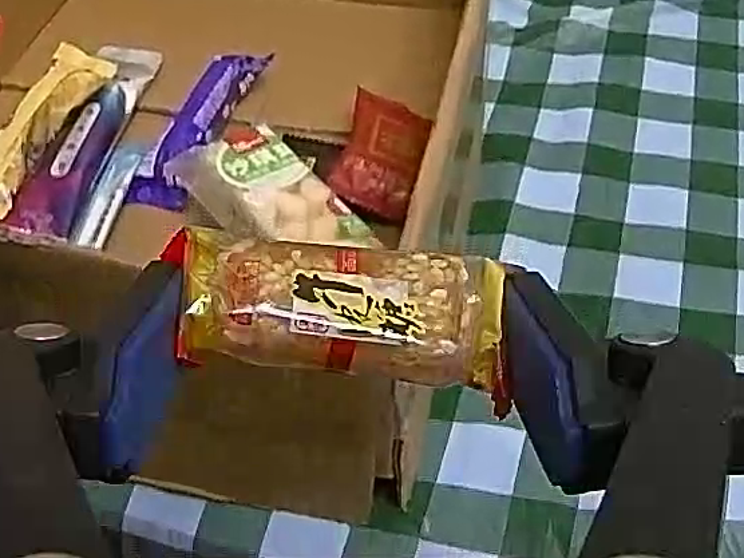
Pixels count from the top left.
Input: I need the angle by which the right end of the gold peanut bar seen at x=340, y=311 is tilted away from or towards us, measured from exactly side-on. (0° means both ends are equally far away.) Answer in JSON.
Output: {"direction": "towards", "degrees": 5}
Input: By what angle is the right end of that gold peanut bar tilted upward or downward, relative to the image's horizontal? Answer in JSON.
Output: {"direction": "down", "degrees": 8}
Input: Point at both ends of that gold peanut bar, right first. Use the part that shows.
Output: x=502, y=331 and x=180, y=286
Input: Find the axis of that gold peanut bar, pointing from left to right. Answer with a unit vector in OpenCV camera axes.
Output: x=0.99, y=0.13, z=-0.06
